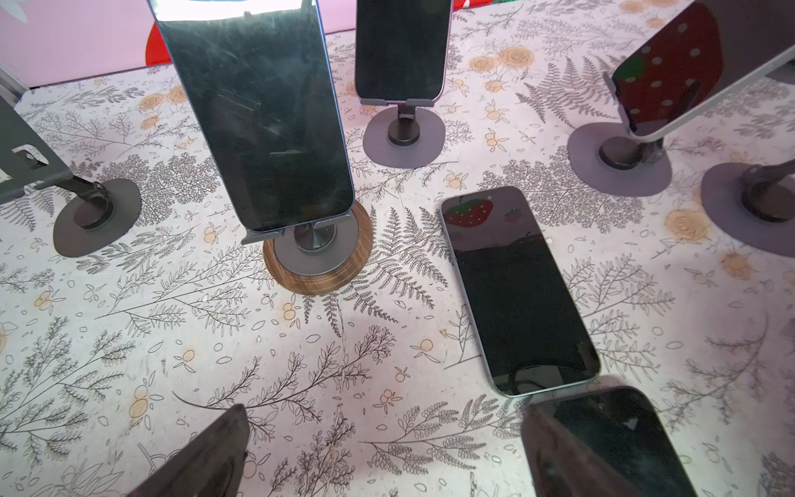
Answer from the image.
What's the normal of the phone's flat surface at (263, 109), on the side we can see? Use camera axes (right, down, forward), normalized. [0.20, 0.43, -0.88]
